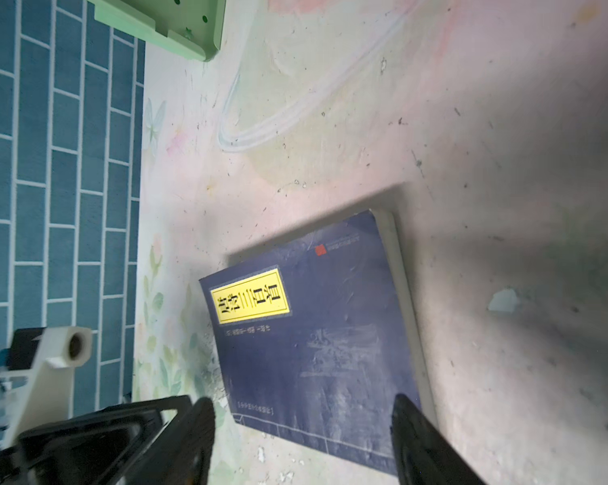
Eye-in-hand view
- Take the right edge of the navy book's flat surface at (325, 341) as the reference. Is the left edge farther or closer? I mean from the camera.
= farther
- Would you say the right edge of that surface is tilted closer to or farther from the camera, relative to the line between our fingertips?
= closer
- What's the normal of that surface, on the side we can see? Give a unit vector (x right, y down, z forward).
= [-0.64, 0.06, -0.76]
